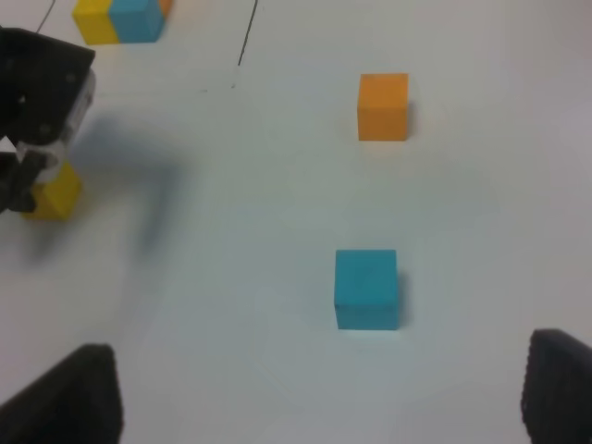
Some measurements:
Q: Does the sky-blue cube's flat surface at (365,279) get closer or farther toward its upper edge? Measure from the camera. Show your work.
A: Normal (right, down, forward): [-0.10, -0.55, -0.83]
Result: farther
